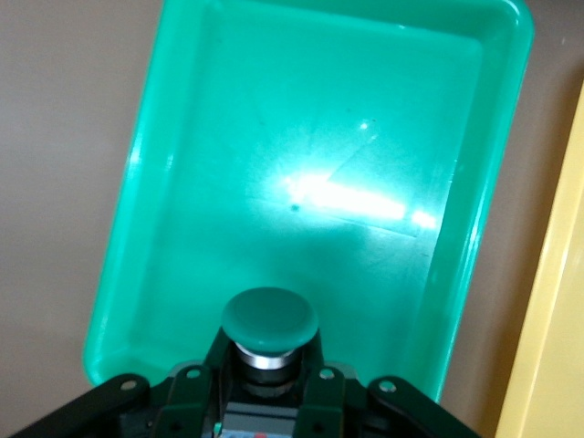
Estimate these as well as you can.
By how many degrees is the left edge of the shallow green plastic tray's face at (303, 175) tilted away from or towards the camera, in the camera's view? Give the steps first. Normal (right, down, forward): x=-0.13, y=0.00, z=-0.99
Result: away from the camera by 5 deg
